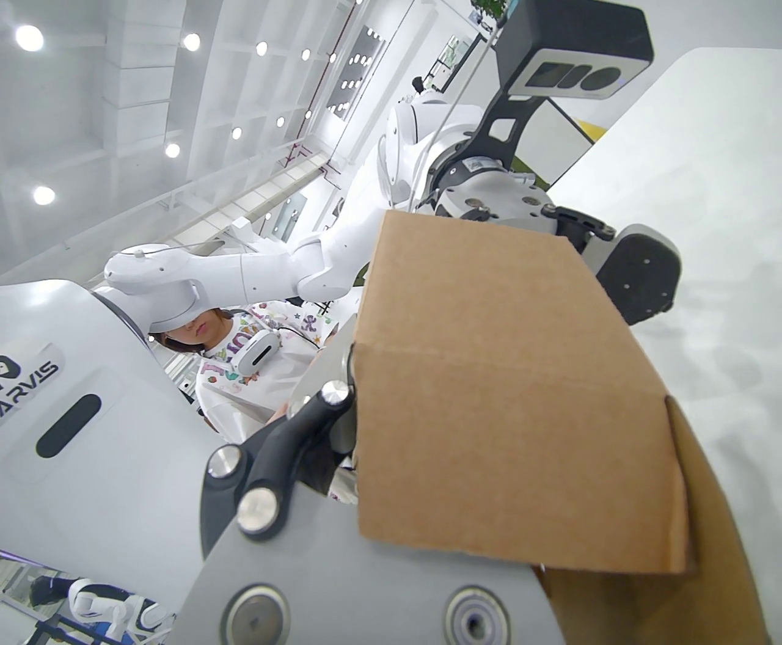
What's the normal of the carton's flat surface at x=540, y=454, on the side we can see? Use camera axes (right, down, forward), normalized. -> [-0.02, -0.35, -0.94]
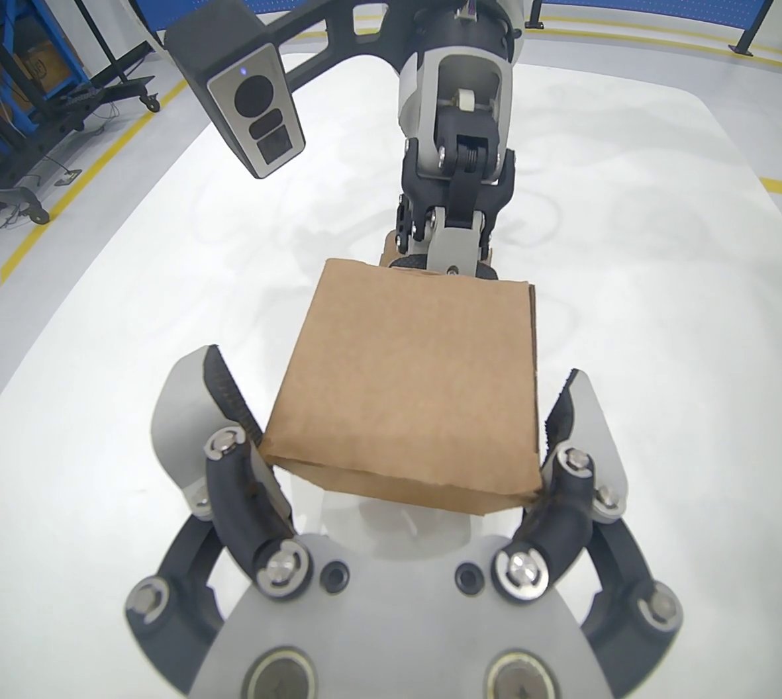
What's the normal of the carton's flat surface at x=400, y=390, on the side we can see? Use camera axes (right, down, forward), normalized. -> [-0.05, -0.51, -0.86]
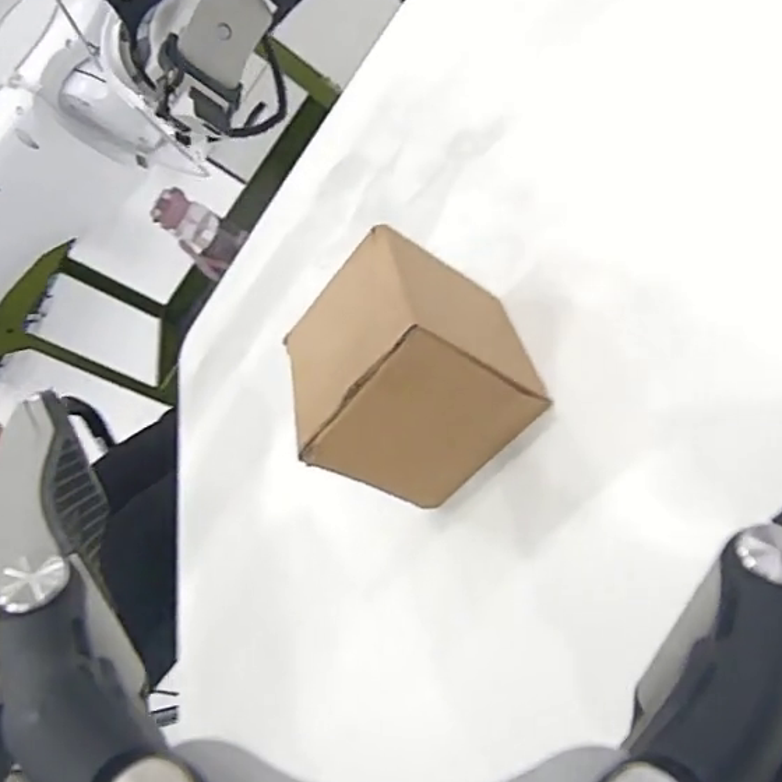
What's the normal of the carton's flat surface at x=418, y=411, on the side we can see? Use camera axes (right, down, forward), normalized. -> [0.12, 0.63, -0.77]
